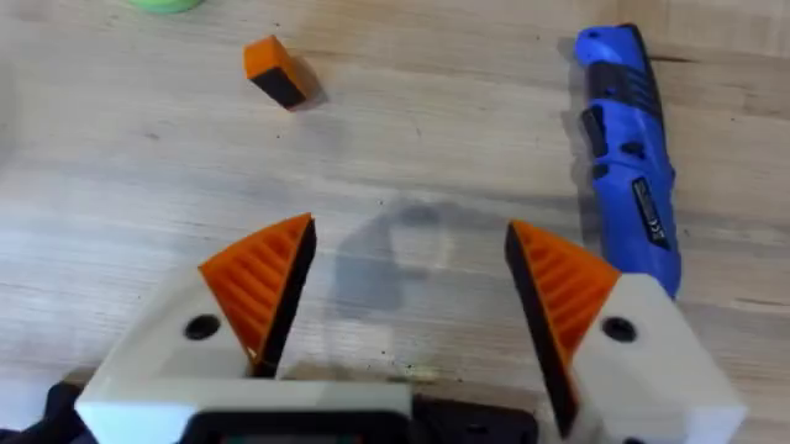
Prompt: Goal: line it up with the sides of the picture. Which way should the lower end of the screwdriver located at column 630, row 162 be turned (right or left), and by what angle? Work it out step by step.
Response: Ends: lower column 648, row 300; upper column 610, row 21
Result: turn it 8 deg left

